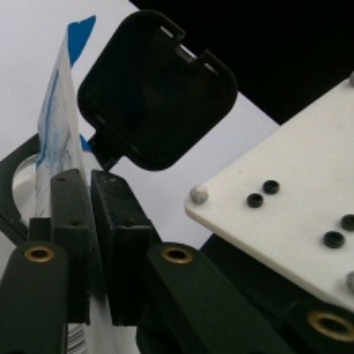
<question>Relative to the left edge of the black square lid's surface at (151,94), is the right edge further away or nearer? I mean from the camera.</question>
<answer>Nearer.</answer>
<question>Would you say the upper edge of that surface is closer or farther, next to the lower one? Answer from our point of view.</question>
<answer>Closer.</answer>
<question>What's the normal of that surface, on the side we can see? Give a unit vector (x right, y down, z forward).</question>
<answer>x=-0.23, y=0.43, z=-0.88</answer>
